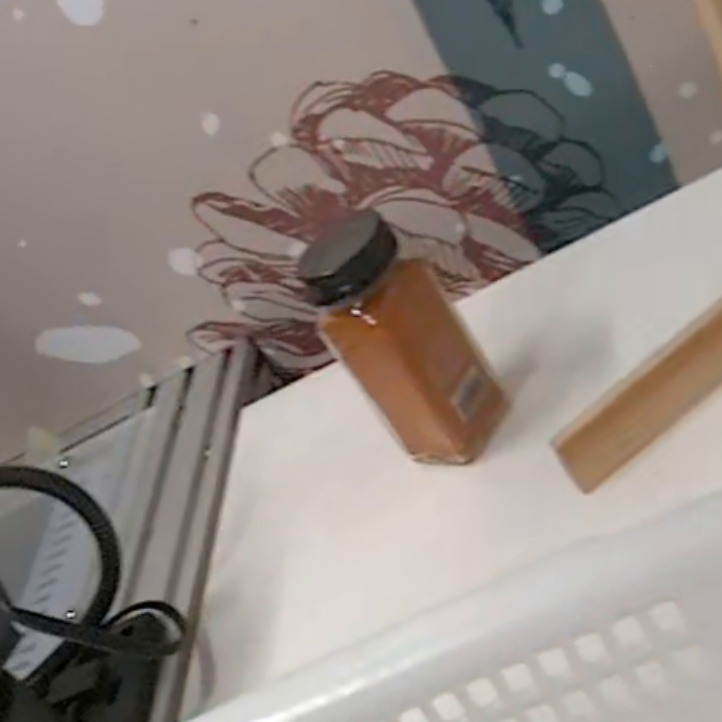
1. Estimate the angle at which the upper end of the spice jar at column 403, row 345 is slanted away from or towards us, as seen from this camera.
27 degrees towards.
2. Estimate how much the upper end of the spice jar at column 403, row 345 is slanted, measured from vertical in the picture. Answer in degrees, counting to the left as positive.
33
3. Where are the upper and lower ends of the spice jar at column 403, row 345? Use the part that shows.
column 328, row 230 and column 475, row 456
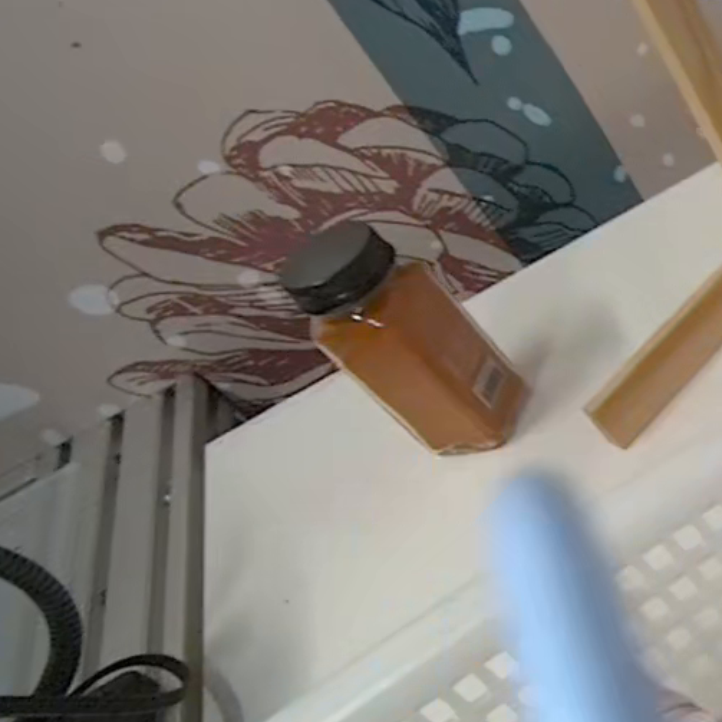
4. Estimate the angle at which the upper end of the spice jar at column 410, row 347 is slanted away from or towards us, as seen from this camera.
26 degrees towards.
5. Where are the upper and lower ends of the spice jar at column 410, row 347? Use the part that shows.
column 307, row 240 and column 503, row 443
